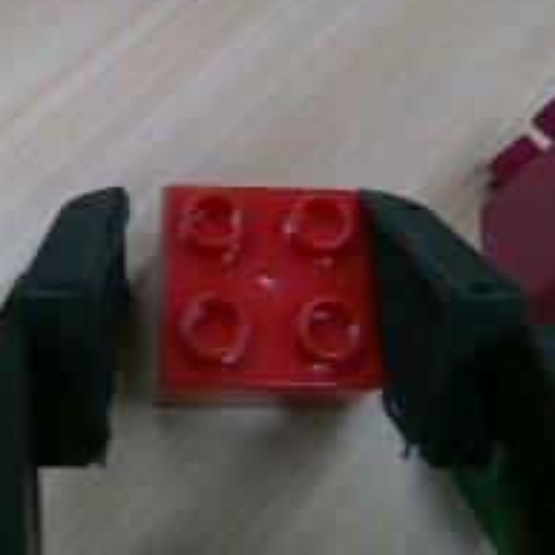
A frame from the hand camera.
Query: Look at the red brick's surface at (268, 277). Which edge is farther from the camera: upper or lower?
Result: the upper edge
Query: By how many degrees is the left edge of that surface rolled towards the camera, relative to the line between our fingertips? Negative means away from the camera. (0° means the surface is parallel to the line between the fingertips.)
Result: 7
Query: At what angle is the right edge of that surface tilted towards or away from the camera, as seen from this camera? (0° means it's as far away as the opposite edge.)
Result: away from the camera by 15 degrees
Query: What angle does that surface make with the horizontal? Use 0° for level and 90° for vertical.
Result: 5 degrees
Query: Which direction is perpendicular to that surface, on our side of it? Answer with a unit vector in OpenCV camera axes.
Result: x=0.25, y=-0.38, z=-0.89
